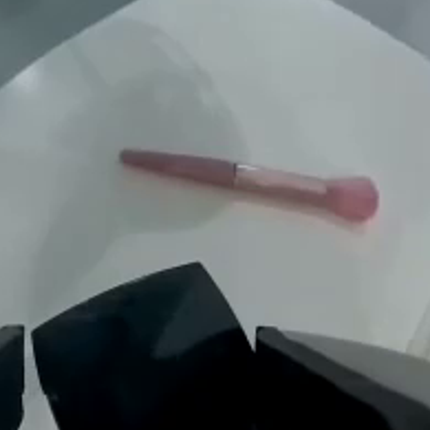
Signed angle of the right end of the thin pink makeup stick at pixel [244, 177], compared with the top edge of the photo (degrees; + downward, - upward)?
11
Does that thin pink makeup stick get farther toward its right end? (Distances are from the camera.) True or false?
True.
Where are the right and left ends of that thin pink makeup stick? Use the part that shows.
[378, 204] and [119, 154]
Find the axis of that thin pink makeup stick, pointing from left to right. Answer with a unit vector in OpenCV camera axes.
[0.98, 0.19, 0.09]
